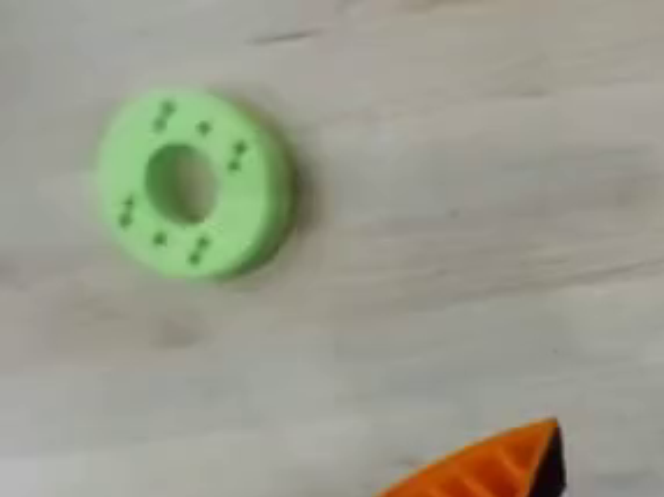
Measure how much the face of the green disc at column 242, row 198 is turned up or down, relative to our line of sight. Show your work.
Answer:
Normal (right, down, forward): x=-0.51, y=-0.01, z=-0.86
Result: up by 3 deg
